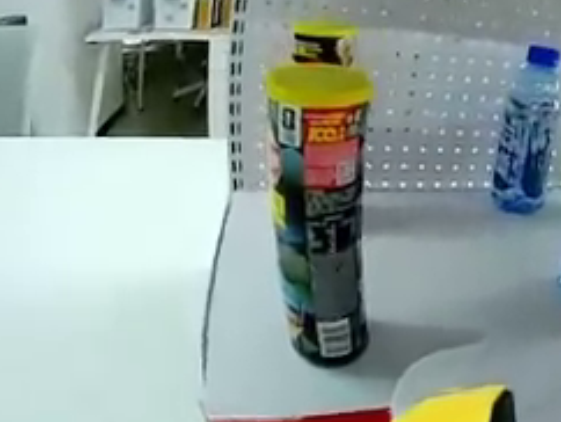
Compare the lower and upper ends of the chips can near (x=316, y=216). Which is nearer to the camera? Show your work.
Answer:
Ends: upper (x=321, y=65); lower (x=333, y=365)
Axis, lower to upper (right, down, forward): x=-0.05, y=-0.86, z=-0.51
Result: the upper end
